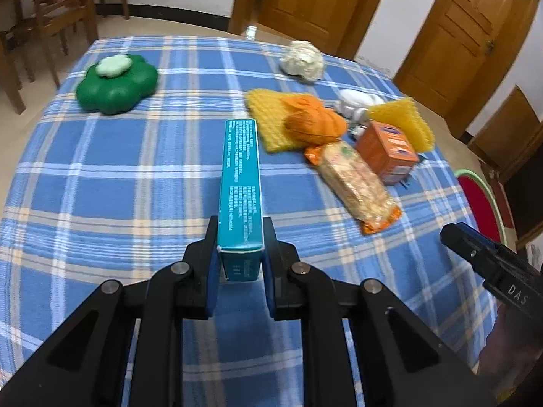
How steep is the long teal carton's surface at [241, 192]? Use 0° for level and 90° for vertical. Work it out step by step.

Normal (right, down, forward): x=0.11, y=-0.44, z=-0.89
Up: x=0.27, y=-0.45, z=-0.85
Result: 9°

